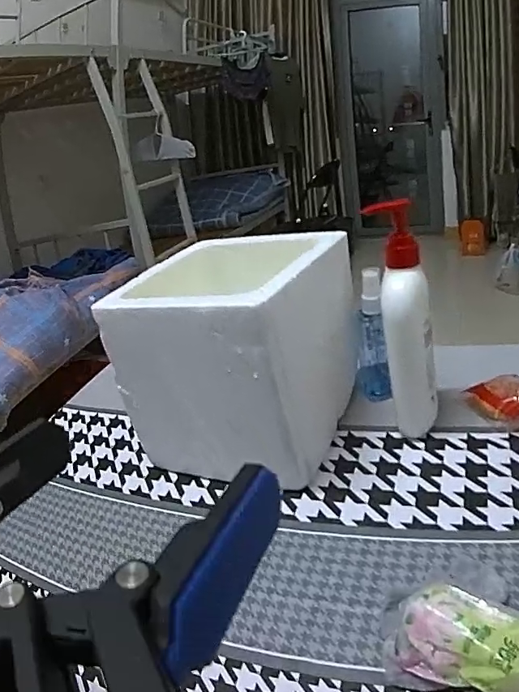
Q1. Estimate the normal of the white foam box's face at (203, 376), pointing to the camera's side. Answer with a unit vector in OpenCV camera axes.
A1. x=-0.44, y=0.46, z=-0.77

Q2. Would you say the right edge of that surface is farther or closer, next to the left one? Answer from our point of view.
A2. closer

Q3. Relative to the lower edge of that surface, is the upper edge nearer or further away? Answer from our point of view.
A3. nearer

